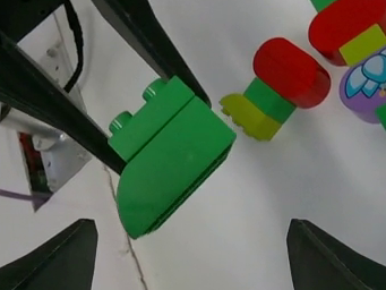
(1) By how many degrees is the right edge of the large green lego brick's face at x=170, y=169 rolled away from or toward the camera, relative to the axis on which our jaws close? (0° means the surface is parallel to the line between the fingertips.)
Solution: 2° toward the camera
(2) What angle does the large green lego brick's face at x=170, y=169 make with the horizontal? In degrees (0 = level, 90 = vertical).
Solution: 35°
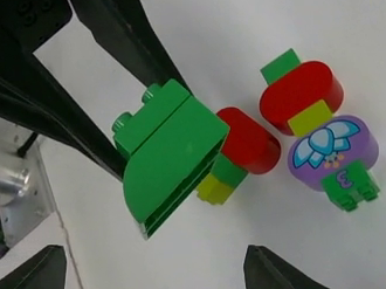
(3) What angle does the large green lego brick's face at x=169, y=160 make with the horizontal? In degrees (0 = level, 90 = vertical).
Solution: 35°
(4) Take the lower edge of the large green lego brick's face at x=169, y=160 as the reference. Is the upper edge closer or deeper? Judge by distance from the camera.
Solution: Deeper
